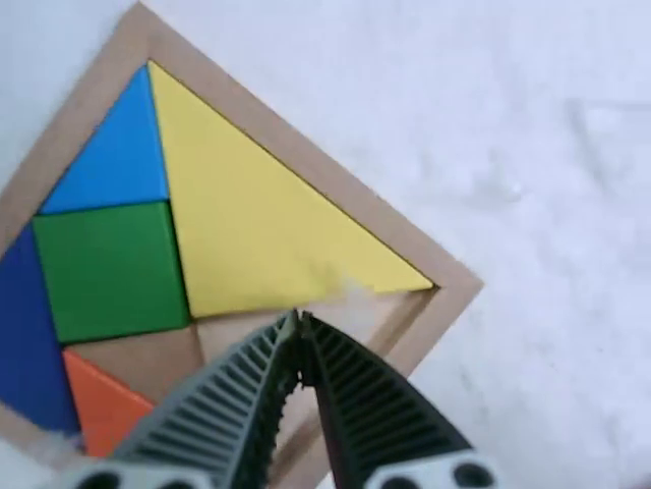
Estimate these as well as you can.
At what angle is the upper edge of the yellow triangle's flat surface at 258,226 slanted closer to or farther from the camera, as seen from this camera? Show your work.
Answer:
Normal (right, down, forward): x=0.04, y=0.14, z=-0.99
Result: closer by 6°
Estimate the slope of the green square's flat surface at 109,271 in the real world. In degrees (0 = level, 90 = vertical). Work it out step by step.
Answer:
Normal (right, down, forward): x=0.04, y=0.14, z=-0.99
Up: x=0.04, y=0.15, z=-0.99
Result: 1°
